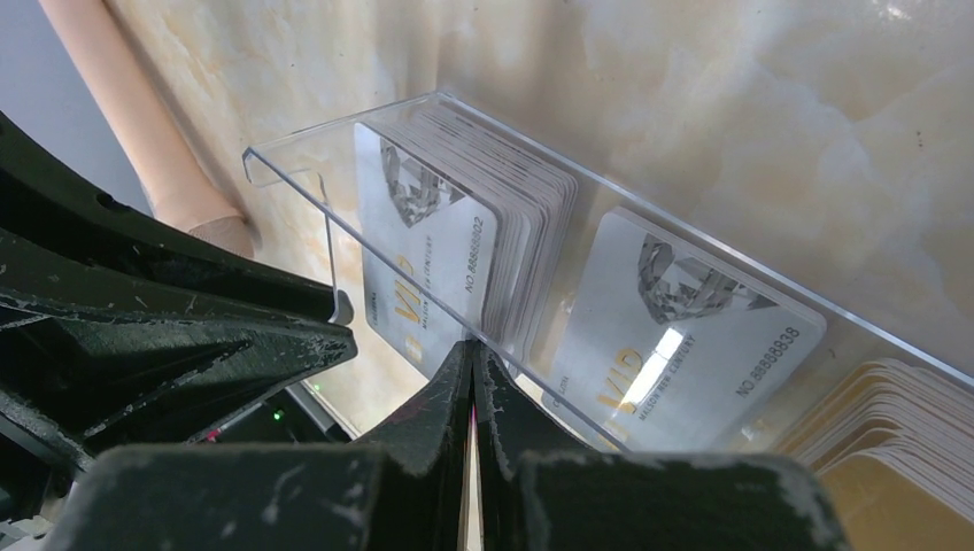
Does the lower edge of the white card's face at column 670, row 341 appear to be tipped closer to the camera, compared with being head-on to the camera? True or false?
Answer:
False.
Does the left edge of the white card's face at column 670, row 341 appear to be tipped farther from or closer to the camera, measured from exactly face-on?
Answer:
Farther.
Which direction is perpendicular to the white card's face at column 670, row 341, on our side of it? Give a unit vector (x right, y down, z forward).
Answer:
(-0.65, 0.46, -0.60)
